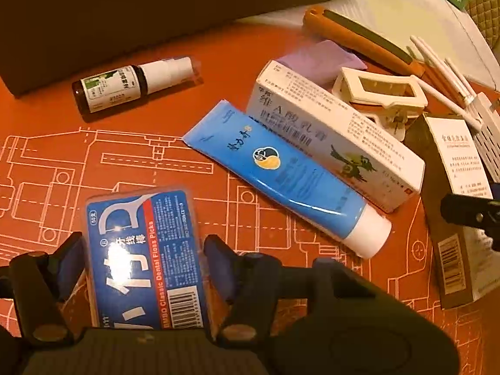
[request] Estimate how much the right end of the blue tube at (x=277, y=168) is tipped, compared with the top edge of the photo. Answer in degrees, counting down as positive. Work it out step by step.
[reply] Ends: right (x=355, y=225); left (x=196, y=115)
Result: 35
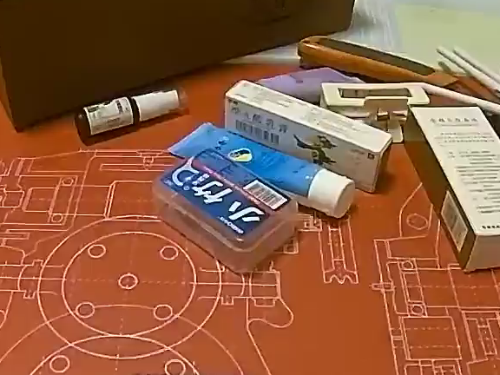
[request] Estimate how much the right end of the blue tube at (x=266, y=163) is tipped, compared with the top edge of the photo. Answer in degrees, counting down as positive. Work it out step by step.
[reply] Ends: right (x=350, y=205); left (x=181, y=122)
Result: 26
